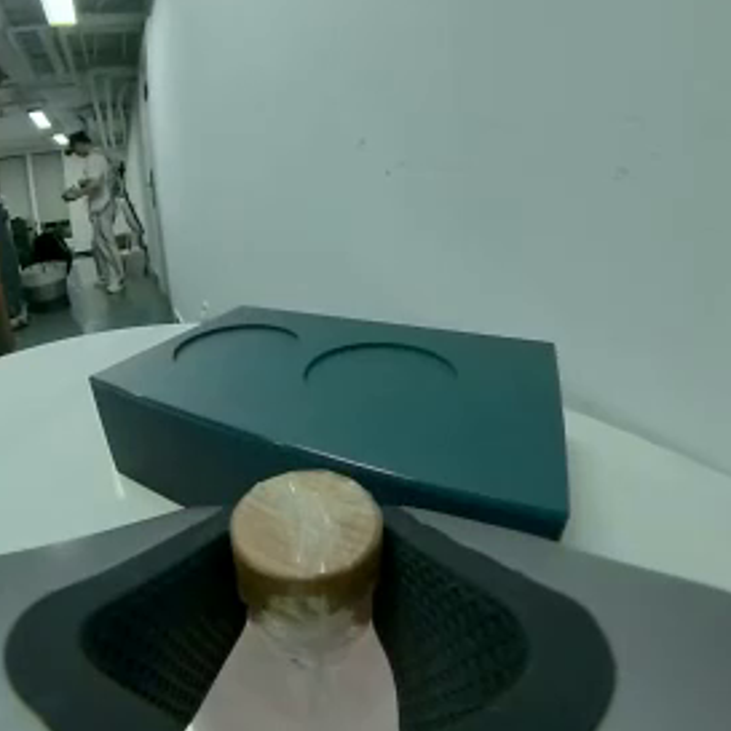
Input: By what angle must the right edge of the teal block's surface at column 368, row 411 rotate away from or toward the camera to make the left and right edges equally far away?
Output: Turn it 3 degrees toward the camera
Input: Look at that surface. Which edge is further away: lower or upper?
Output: The upper edge
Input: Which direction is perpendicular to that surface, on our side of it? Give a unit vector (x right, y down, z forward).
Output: (0.02, -0.89, -0.45)
